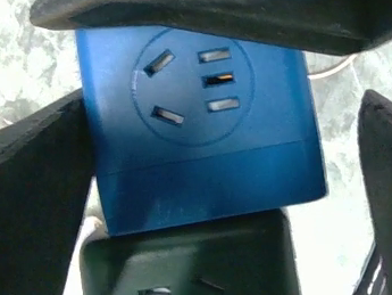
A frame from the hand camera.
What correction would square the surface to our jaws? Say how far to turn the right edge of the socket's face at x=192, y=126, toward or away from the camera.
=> Turn it 1 deg away from the camera
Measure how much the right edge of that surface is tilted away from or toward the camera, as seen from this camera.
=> 8 deg toward
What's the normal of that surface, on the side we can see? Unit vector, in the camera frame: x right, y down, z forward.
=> [-0.13, 0.17, -0.98]
